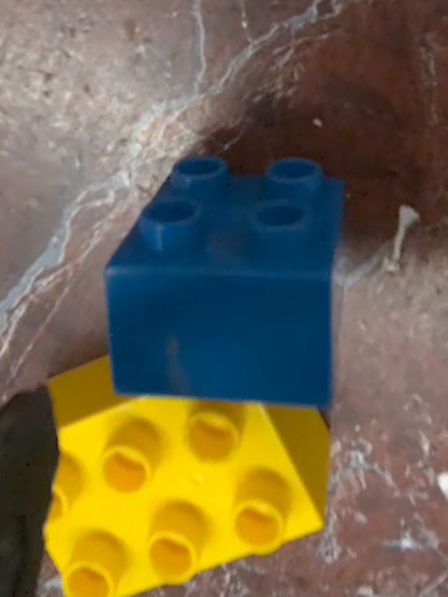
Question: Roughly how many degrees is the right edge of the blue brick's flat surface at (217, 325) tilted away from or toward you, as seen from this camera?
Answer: Toward by 15°

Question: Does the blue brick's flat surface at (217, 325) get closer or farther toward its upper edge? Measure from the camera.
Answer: Closer

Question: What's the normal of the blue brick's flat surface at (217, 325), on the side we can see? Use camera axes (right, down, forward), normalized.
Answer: [-0.21, 0.49, -0.85]

